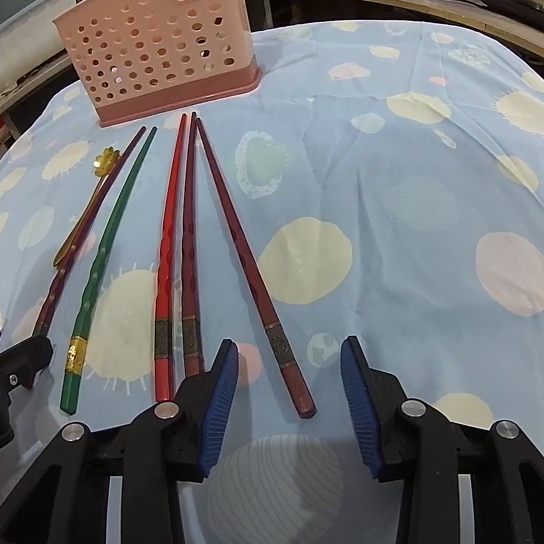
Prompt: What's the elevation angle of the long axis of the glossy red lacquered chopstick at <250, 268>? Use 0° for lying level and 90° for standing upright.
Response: 0 degrees

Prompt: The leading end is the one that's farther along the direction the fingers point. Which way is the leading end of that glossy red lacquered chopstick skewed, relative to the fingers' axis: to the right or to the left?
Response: to the left

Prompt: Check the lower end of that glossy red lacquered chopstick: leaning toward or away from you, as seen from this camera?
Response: toward me

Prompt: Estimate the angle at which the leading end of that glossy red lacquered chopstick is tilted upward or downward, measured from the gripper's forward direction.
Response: upward by 39 degrees

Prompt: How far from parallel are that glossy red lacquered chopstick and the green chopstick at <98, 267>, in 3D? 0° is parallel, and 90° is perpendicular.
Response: 17 degrees

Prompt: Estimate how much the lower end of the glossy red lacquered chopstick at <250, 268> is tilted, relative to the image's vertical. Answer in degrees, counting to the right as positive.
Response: 20

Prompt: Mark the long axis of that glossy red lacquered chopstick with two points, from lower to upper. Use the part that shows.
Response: <309, 417> and <197, 117>

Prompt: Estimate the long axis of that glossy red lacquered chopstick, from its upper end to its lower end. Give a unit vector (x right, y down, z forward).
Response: (0.32, 0.76, -0.56)

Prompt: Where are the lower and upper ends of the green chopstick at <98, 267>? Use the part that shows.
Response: <67, 414> and <155, 127>

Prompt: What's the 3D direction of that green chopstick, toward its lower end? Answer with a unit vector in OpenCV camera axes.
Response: (0.03, 0.82, -0.58)

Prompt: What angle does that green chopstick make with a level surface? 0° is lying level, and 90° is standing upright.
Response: 2 degrees

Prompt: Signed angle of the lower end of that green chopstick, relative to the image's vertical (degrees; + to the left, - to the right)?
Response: 17

